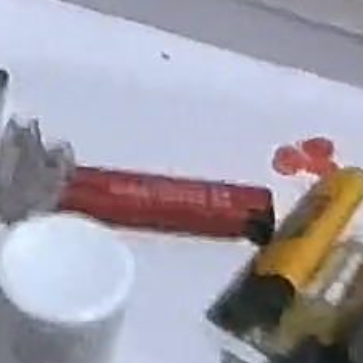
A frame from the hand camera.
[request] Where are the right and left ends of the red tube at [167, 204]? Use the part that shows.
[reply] [274, 217] and [60, 189]
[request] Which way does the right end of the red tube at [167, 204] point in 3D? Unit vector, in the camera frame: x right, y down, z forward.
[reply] (0.98, 0.13, 0.14)
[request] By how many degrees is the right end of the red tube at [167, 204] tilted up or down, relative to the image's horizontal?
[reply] Down by 7°.
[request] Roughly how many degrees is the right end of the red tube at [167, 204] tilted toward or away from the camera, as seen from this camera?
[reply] Away from the camera by 7°.
